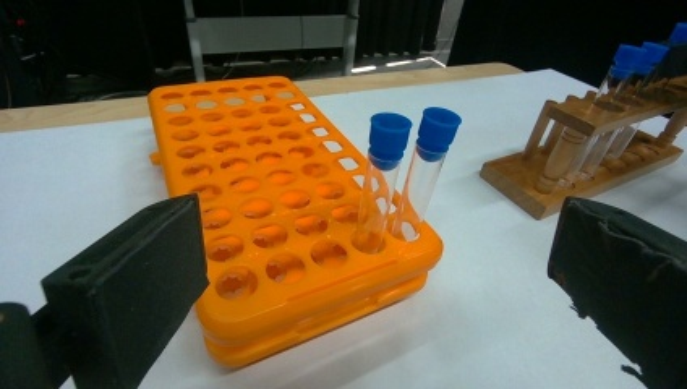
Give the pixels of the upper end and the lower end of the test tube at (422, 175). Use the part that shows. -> (443, 108) and (401, 239)
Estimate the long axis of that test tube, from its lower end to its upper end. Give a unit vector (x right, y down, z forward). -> (0.10, -0.74, -0.66)
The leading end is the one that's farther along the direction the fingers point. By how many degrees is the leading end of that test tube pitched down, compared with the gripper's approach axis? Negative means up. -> 66
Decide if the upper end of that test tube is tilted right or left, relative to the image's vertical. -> right
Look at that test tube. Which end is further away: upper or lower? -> lower
